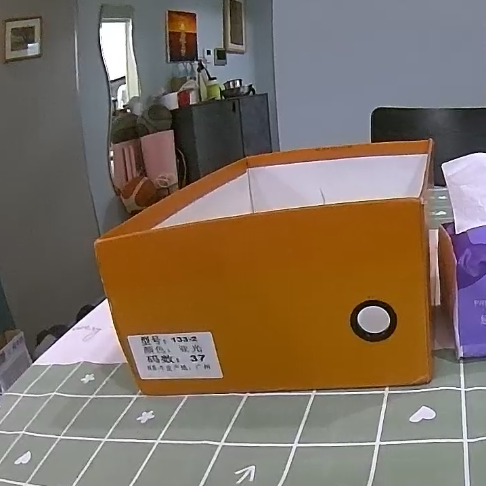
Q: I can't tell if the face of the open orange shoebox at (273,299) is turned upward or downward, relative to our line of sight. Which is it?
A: down
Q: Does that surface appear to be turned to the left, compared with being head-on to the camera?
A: yes
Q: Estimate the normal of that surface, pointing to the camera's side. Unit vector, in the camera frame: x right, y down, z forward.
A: x=-0.34, y=0.34, z=-0.88
